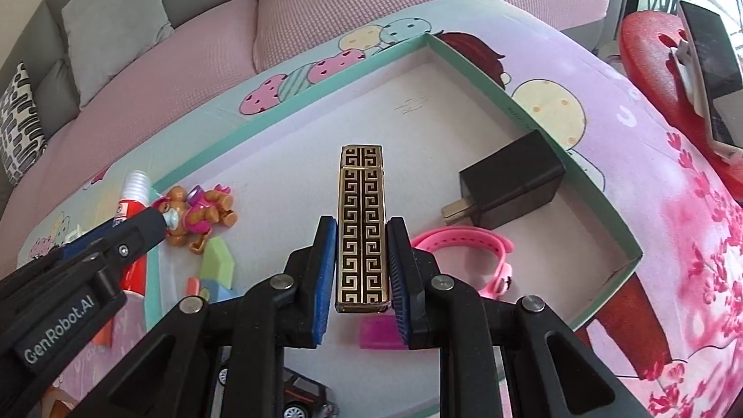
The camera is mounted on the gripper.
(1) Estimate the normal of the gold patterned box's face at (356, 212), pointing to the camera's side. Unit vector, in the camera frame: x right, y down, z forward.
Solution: x=0.00, y=-0.59, z=-0.81
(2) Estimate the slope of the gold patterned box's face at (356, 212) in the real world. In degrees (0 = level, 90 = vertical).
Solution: 19 degrees.
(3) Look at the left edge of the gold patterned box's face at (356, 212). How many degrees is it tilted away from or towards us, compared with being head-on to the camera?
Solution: 2 degrees away.
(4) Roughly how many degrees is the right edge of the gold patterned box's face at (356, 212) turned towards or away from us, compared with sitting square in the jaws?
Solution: 2 degrees towards.
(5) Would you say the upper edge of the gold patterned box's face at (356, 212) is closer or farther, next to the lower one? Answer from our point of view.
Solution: Farther.
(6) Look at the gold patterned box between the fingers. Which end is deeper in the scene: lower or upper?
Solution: Upper.
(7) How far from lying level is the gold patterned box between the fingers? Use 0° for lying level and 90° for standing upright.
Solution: 10 degrees.
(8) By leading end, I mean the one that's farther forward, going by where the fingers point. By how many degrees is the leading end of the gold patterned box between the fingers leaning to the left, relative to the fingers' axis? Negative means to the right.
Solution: -1
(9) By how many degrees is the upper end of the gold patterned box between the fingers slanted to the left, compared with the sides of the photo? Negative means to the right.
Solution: 0
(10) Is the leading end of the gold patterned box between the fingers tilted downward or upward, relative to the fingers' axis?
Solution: Up.
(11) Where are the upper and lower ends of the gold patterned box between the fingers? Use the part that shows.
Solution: (361, 144) and (360, 312)
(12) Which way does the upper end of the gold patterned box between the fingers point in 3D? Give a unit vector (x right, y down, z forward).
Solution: x=-0.02, y=-0.81, z=0.58
